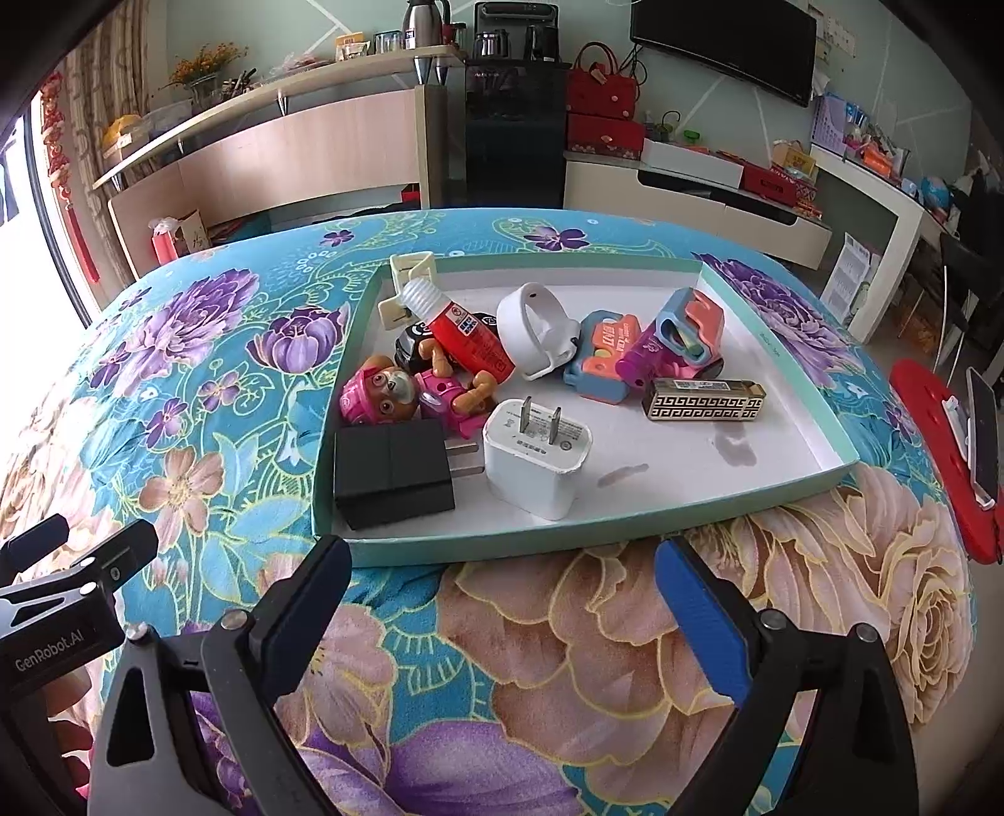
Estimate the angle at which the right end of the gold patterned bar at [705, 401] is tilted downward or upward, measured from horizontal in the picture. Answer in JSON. {"direction": "up", "degrees": 1}
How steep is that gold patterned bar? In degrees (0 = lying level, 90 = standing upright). 2°.
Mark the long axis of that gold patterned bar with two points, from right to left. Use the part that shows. [766, 400] and [643, 403]
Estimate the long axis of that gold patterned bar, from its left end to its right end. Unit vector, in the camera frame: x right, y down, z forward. (1.00, -0.05, 0.01)
